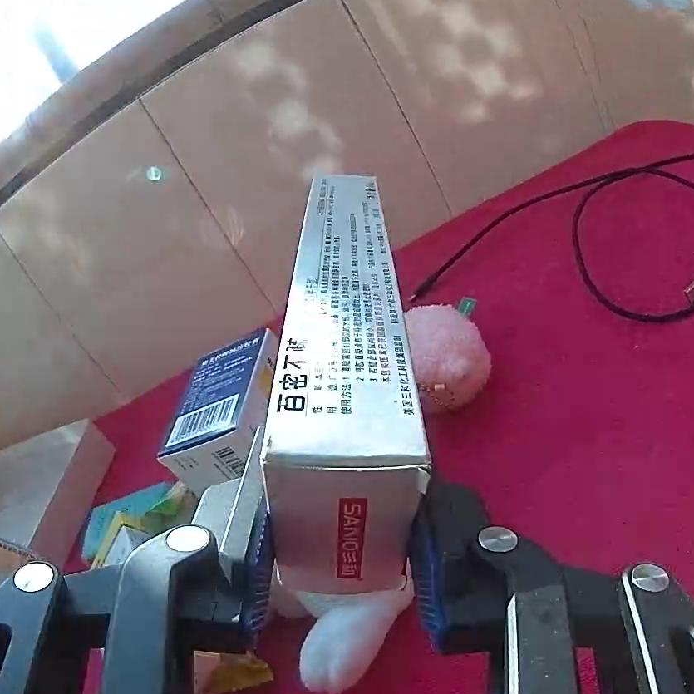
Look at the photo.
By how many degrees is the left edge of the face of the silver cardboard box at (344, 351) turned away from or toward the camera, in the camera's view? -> 3° toward
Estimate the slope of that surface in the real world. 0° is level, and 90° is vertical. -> 30°
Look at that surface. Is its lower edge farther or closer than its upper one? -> Closer
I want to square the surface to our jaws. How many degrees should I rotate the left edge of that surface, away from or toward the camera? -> Turn it 1° away from the camera
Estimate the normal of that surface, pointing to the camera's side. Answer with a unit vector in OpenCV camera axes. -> x=0.03, y=-0.81, z=-0.59
